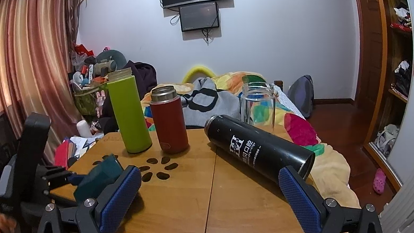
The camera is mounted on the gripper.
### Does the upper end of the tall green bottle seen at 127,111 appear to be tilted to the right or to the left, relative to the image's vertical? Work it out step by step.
Ends: upper 119,70; lower 139,152
Result: Left

